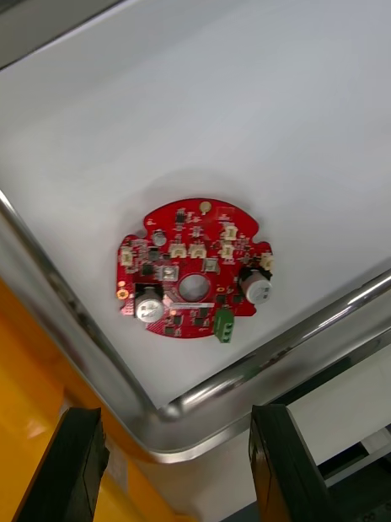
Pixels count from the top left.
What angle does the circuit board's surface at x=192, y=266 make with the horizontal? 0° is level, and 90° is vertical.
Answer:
8°
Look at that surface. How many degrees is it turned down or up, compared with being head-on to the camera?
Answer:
26° down
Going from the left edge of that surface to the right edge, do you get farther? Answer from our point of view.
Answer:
yes
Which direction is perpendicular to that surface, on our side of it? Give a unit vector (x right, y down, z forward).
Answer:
(0.20, 0.41, -0.89)
